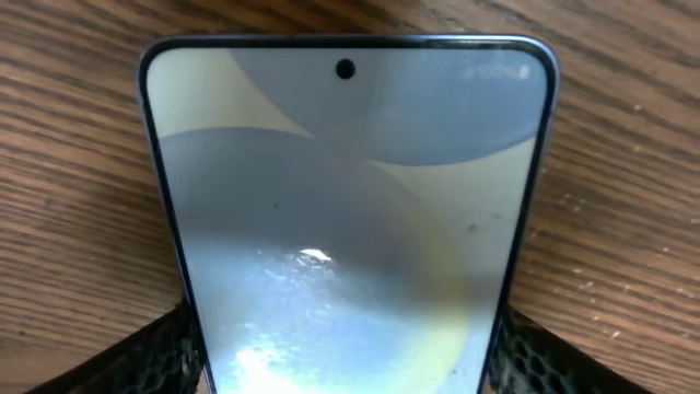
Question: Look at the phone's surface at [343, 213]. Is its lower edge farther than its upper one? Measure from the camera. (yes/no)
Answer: Yes

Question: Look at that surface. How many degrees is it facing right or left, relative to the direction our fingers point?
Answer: 1° left

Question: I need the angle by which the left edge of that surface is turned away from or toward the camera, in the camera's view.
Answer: 3° away

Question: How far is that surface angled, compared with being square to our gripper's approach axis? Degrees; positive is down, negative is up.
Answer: -1

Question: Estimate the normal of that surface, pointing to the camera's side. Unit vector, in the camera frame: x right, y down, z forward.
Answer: [-0.03, 0.42, -0.91]

